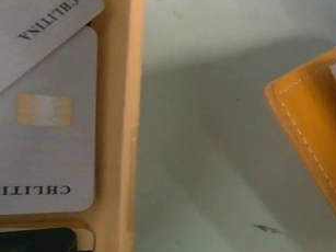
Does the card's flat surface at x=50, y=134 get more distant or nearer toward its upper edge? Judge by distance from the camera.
More distant
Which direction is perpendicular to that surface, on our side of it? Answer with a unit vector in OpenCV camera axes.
x=0.16, y=-0.26, z=-0.95
